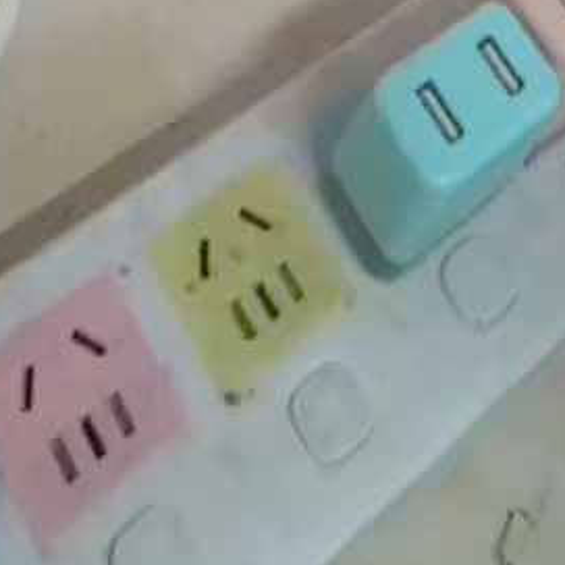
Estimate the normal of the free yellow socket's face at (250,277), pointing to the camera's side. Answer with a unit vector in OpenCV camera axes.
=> [0.17, -0.40, -0.90]
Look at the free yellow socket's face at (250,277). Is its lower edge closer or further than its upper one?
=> Closer.
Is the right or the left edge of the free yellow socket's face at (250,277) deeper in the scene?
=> Right.
